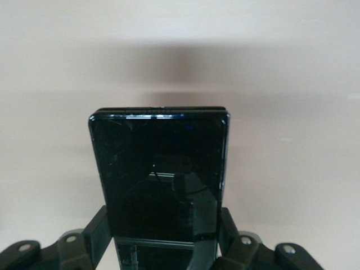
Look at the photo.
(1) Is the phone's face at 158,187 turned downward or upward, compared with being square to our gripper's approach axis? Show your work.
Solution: Normal (right, down, forward): [-0.05, 0.39, -0.92]
Fingers: [0.00, -0.11, 0.99]
Result: down
